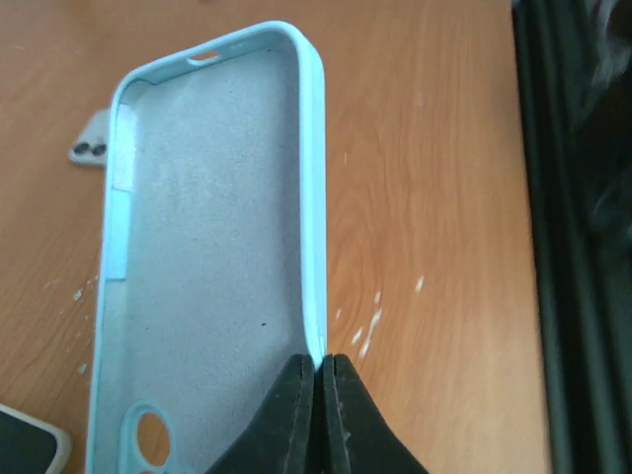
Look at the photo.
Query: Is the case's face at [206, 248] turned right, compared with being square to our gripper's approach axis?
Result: No
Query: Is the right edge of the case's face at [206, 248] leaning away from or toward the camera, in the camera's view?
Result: Toward
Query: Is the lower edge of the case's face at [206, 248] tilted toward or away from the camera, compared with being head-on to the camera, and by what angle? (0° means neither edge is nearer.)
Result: Toward by 6°
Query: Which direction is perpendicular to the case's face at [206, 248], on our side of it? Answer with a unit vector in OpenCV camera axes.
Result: (-0.42, -0.11, -0.90)
